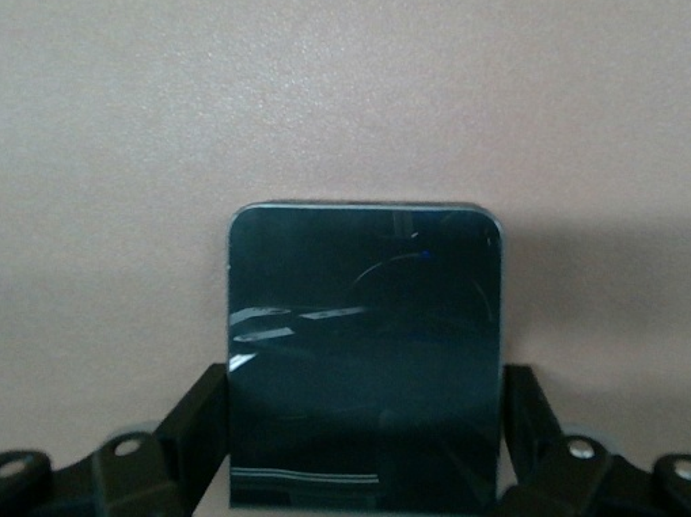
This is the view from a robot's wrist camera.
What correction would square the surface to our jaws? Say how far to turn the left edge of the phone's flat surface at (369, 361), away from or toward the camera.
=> turn it 4 degrees toward the camera
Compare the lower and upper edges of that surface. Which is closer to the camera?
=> upper
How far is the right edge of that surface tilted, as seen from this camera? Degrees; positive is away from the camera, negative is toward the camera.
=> -8
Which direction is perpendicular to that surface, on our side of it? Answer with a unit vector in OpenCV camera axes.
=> (-0.18, 0.12, -0.98)
